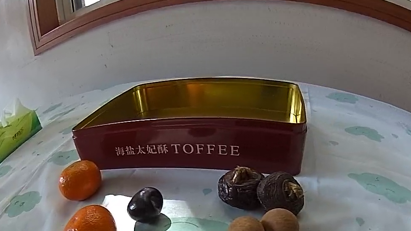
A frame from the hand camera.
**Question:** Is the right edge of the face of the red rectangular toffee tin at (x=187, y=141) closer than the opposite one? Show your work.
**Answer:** Normal (right, down, forward): [-0.24, 0.31, -0.92]
Result: Yep

